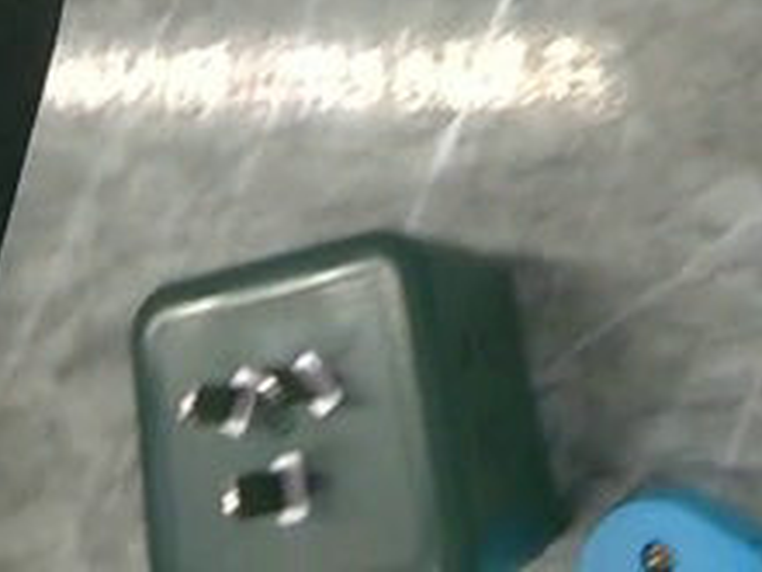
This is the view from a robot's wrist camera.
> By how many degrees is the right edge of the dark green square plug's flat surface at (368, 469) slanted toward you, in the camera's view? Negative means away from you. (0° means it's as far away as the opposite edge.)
21
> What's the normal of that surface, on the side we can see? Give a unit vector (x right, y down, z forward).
(-0.35, 0.01, -0.94)
